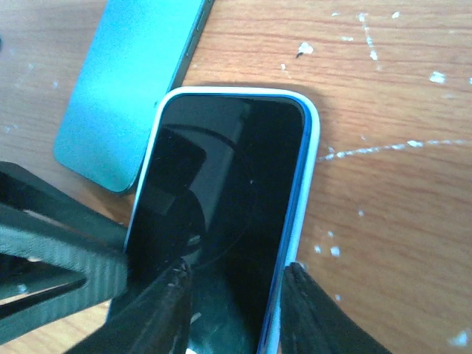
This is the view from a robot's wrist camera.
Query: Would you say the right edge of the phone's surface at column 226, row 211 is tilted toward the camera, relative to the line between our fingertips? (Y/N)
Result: Y
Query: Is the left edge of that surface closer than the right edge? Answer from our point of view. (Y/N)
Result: N
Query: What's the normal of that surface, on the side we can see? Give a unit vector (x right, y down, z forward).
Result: x=-0.40, y=-0.15, z=-0.90
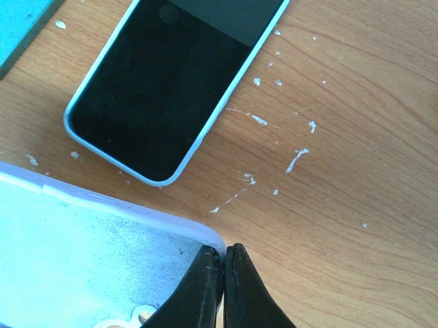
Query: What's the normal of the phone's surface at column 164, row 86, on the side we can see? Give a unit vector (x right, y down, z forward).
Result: x=0.06, y=0.04, z=-1.00
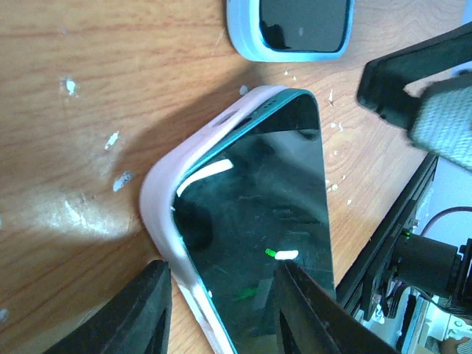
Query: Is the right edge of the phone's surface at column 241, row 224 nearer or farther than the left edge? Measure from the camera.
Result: farther
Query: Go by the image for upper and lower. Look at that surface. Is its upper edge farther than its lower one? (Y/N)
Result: N
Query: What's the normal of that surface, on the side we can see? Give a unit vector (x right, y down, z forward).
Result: x=0.69, y=0.22, z=-0.69
